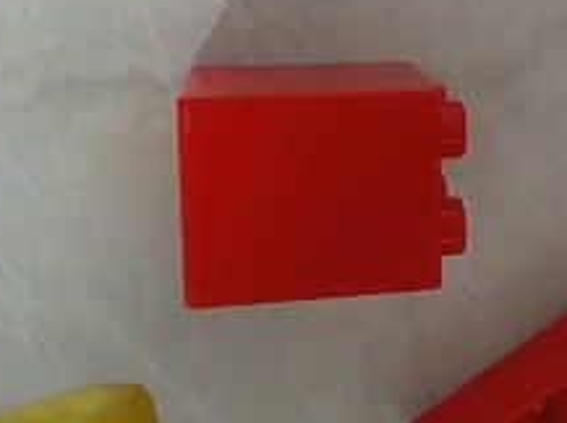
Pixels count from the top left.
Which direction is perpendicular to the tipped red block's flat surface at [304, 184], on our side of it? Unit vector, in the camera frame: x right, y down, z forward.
(0.03, 0.26, -0.96)
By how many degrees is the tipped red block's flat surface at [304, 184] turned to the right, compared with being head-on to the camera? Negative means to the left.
3
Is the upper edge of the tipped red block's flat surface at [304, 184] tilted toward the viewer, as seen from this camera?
Yes.
